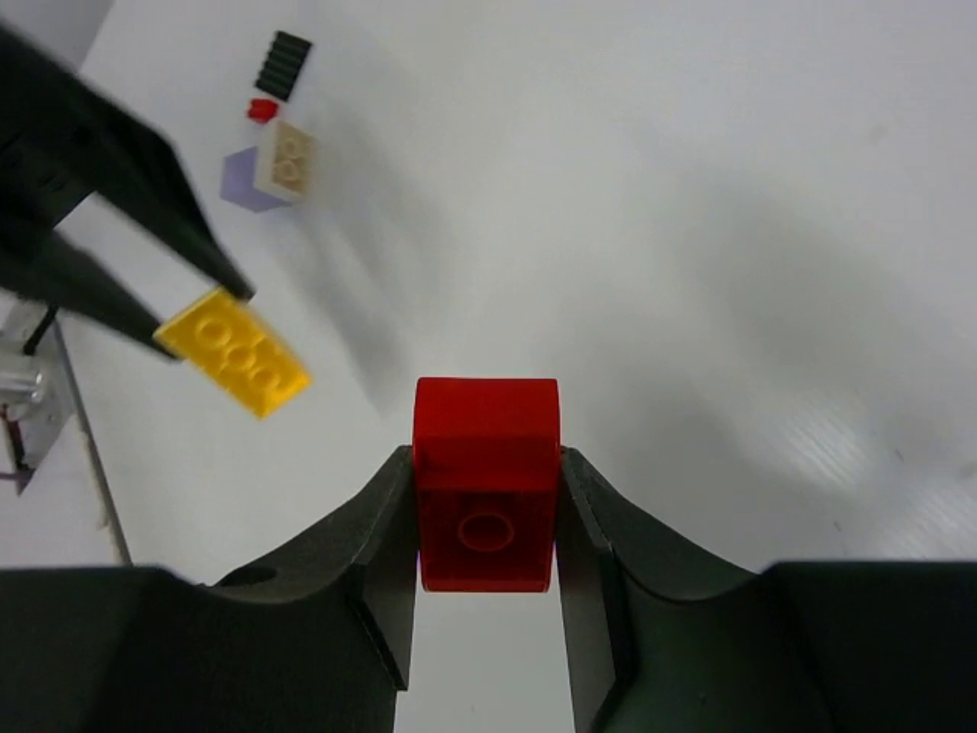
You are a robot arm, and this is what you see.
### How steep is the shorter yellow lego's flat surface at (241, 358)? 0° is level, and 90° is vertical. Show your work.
Normal (right, down, forward): [0.43, 0.34, -0.83]
Up: [-0.54, -0.14, -0.83]
Result: 66 deg

